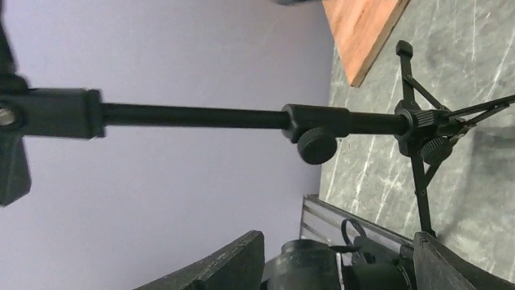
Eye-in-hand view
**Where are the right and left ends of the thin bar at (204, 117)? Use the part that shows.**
(289, 121) and (103, 113)

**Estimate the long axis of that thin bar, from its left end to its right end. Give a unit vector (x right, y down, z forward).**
x=0.97, y=-0.01, z=0.26

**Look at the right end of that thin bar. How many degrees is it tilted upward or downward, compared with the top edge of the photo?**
down by 2 degrees

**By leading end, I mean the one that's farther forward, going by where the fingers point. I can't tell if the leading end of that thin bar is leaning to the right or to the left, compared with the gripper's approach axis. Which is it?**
right

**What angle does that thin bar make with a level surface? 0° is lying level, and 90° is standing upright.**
84 degrees

